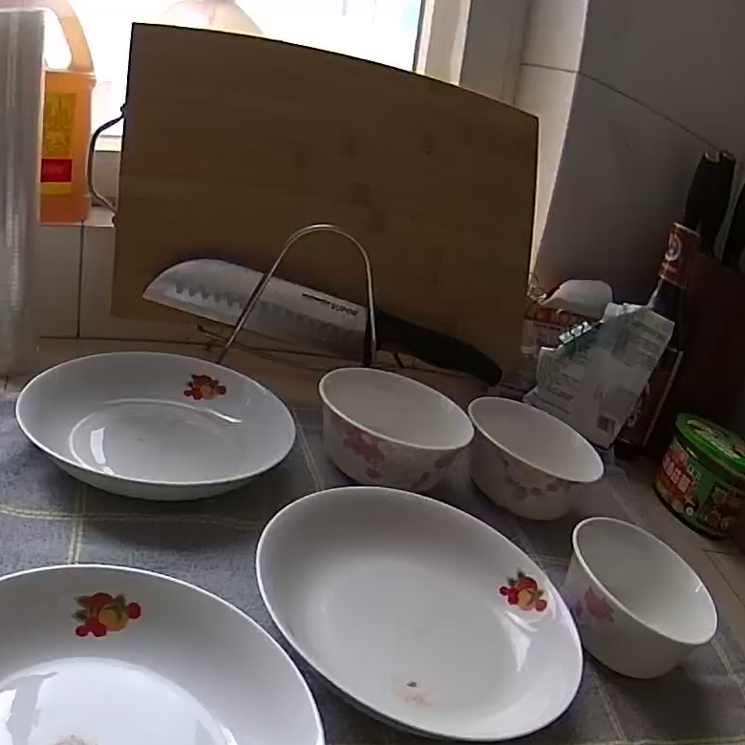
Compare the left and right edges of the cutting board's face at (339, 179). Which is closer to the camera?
Left.
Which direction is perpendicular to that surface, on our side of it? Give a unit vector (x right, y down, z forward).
(0.37, 0.11, -0.92)
